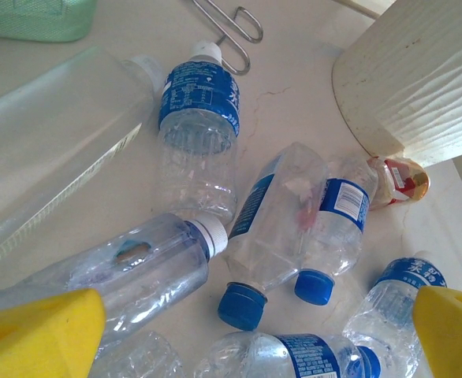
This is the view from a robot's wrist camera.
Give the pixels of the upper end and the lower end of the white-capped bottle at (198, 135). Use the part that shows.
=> (203, 41) and (194, 223)
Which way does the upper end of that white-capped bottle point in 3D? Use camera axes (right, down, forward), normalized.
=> (0.00, -0.95, 0.33)
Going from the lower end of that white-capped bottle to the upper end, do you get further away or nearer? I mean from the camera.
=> Further away
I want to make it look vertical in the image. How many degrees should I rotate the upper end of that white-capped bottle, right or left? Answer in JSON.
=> {"turn": "left", "degrees": 3}
